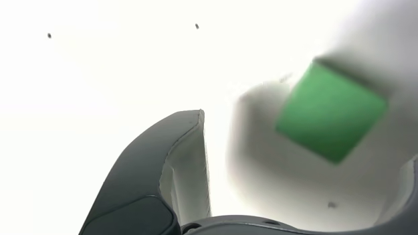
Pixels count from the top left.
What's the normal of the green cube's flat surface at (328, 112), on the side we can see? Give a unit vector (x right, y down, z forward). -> [-0.31, 0.22, -0.92]
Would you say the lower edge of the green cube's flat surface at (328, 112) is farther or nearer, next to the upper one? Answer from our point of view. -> Farther
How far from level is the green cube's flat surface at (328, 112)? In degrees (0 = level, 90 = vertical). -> 4°
